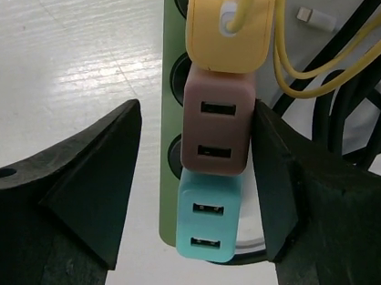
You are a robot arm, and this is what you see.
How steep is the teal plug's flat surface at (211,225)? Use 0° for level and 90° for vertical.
6 degrees.

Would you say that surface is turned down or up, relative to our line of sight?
Down.

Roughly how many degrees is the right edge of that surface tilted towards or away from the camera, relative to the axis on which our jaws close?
5 degrees towards the camera.

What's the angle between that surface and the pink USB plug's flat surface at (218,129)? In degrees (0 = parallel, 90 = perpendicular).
1 degree.

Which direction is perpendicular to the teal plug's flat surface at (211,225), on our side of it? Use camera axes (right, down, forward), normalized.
x=-0.13, y=0.48, z=-0.87

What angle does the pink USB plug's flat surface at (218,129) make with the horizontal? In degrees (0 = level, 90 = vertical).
6 degrees.

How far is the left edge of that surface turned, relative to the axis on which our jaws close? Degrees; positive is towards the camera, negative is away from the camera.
-4

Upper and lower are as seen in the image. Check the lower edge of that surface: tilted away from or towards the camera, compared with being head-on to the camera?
Away from the camera.

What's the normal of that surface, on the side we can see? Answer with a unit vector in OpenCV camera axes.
x=-0.13, y=0.47, z=-0.87

